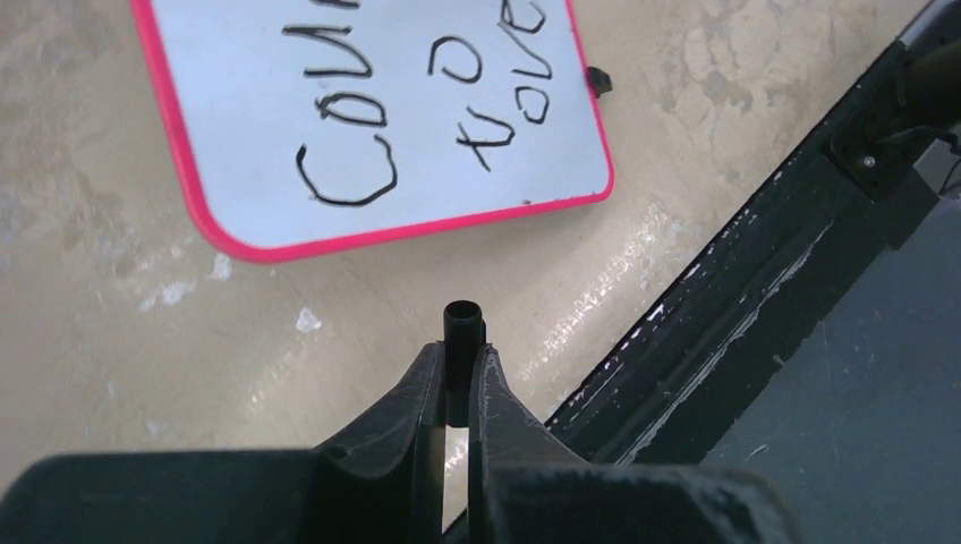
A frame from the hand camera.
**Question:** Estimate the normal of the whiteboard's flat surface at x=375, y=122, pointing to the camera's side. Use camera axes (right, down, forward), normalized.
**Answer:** x=0.65, y=-0.16, z=-0.74

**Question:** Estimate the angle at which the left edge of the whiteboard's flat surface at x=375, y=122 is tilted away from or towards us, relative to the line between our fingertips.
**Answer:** Towards by 41°

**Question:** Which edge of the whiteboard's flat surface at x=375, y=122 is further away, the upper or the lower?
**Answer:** Upper

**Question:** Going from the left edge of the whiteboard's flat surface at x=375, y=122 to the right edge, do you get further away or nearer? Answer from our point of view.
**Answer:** Further away

